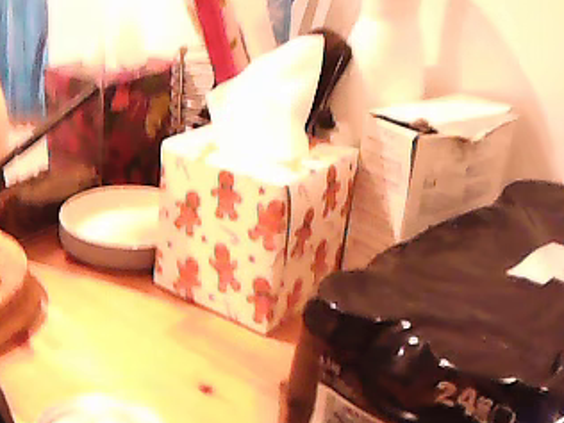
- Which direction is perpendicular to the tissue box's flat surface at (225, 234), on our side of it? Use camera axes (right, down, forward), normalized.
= x=-0.53, y=0.31, z=-0.79
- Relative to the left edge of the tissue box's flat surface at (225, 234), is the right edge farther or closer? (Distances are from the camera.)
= Closer
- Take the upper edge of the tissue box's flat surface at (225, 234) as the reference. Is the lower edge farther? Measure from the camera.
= Yes
